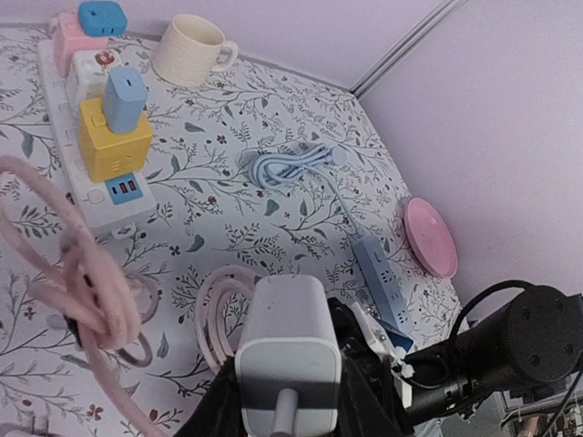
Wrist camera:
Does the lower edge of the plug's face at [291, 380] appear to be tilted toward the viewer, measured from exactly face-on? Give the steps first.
Normal (right, down, forward): (-0.02, 0.15, -0.99)
Result: no

